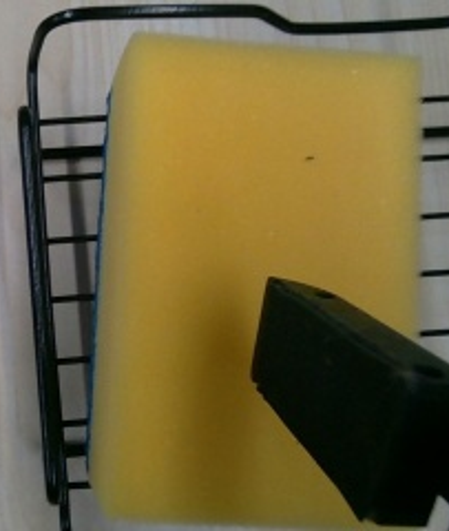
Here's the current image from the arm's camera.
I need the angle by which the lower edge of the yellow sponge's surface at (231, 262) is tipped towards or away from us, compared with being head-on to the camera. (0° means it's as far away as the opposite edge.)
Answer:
Towards by 1 degree.
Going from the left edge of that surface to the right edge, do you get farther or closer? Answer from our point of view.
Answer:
Farther.
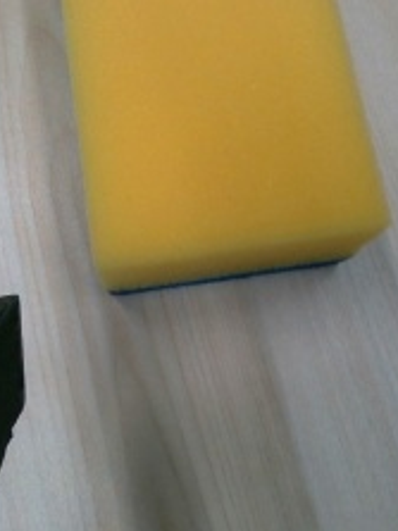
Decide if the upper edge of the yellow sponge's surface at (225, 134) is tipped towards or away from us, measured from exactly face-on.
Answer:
Away.
